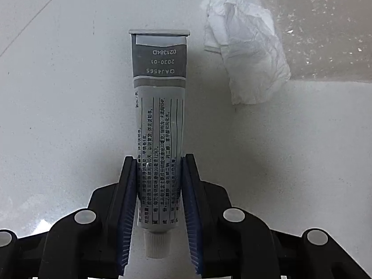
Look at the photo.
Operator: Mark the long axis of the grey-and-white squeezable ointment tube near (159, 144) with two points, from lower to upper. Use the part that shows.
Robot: (156, 258) and (162, 30)
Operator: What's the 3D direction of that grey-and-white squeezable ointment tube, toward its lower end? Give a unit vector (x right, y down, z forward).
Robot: [-0.02, 1.00, -0.01]
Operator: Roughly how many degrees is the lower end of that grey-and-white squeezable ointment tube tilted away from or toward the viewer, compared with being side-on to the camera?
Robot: 0°
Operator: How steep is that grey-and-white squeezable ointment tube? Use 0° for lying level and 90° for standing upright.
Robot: 9°
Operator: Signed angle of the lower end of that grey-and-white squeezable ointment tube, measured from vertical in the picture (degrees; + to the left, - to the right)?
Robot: 1
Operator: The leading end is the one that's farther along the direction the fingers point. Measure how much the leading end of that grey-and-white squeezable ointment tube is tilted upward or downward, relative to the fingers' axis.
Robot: upward by 66°
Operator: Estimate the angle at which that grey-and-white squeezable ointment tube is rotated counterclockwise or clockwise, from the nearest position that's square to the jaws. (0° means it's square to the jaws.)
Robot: clockwise by 1°
